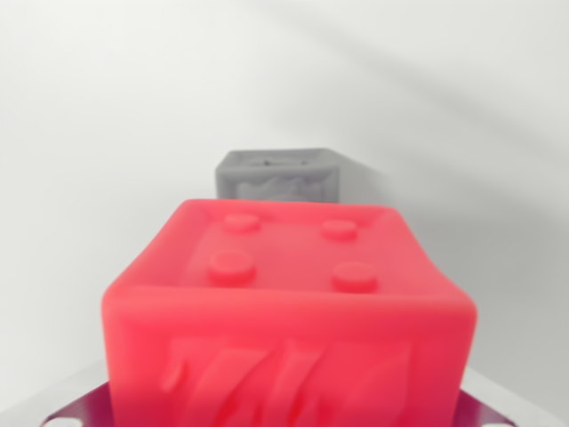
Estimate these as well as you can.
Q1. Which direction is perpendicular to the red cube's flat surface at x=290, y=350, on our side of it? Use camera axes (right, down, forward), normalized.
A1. x=0.01, y=0.36, z=-0.93

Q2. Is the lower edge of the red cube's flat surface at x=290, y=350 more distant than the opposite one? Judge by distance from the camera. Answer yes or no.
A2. yes

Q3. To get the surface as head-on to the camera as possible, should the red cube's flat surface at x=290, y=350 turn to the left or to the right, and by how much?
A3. turn it left by 2°

